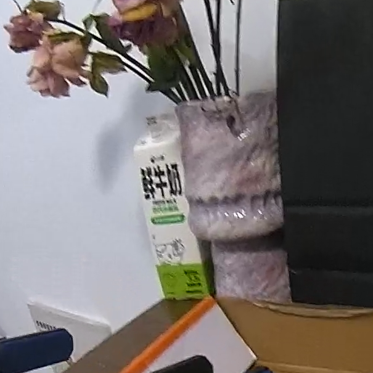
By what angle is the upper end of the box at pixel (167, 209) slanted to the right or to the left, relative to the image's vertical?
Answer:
left by 11°
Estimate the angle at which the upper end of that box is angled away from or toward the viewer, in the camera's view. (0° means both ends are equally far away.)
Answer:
toward by 10°
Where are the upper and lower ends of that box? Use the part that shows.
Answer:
(151, 117) and (189, 300)
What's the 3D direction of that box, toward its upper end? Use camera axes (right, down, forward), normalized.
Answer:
(-0.20, -0.97, -0.12)
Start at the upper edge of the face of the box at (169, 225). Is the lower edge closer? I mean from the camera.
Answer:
no
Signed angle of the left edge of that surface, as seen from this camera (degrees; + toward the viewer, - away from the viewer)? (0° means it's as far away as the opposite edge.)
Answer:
-32
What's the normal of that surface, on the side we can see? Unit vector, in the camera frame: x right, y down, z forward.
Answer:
(-0.48, 0.22, -0.85)
